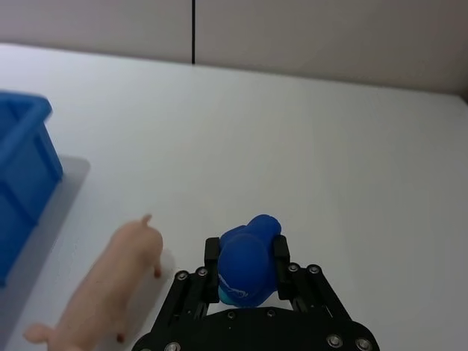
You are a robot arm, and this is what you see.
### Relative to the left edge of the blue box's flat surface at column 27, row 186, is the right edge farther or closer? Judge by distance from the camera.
farther

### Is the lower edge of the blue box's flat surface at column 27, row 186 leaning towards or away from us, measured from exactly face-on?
away from us

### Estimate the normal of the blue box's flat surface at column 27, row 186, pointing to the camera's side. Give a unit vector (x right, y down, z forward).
[0.98, 0.11, 0.16]

